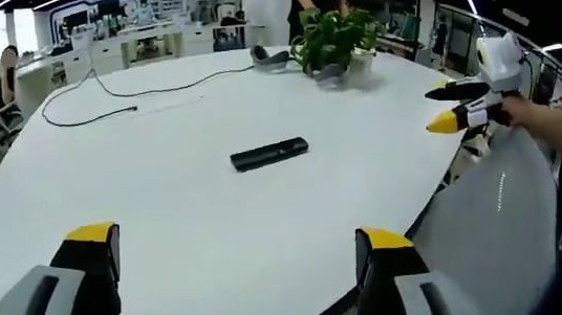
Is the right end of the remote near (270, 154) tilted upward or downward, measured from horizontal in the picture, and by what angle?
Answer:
17° up
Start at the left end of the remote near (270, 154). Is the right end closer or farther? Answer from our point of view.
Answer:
farther
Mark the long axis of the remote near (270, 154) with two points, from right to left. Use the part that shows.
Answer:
(307, 142) and (231, 165)
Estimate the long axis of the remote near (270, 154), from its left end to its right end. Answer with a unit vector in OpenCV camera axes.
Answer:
x=0.86, y=-0.27, z=0.43
